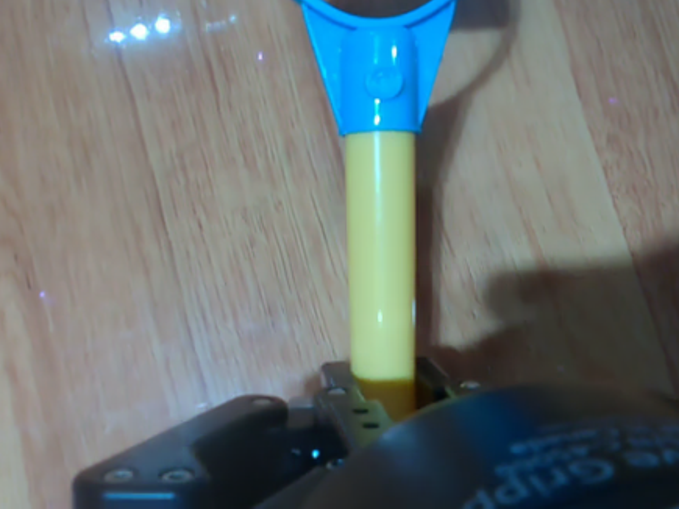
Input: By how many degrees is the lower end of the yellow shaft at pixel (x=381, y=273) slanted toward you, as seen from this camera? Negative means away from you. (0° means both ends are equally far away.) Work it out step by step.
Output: Ends: lower (x=384, y=419); upper (x=378, y=131)
Axis, upper to lower (right, down, forward): (0.02, 1.00, 0.02)
Result: -3
